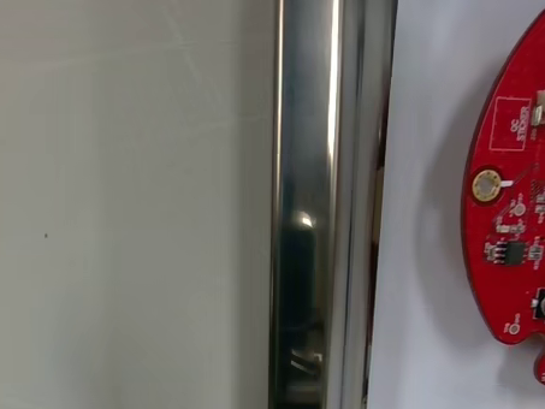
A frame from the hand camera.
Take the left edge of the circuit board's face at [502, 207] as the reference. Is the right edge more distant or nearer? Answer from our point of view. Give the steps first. Normal (right, down, forward): [0.11, -0.07, -0.99]
Result: More distant
